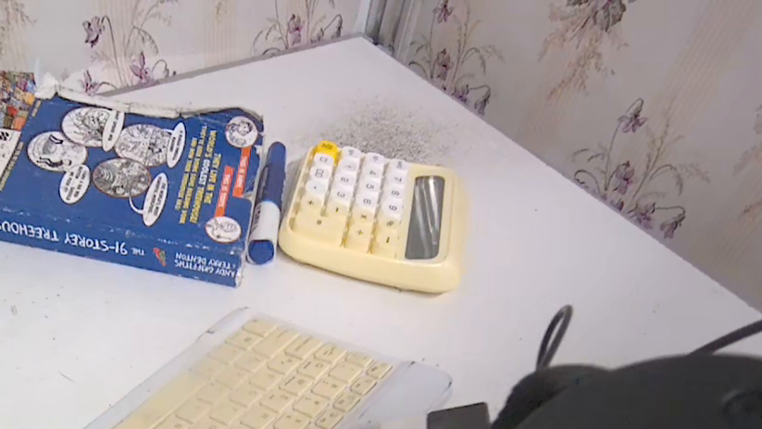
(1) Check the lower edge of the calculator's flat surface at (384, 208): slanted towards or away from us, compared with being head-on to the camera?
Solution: Towards
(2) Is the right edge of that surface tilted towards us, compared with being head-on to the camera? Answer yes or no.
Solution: No
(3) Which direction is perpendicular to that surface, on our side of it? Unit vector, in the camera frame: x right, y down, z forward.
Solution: [0.25, -0.82, -0.51]
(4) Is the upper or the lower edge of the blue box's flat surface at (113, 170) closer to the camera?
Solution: Lower
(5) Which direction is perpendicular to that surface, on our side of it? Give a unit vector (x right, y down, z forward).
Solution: [0.25, -0.78, -0.57]
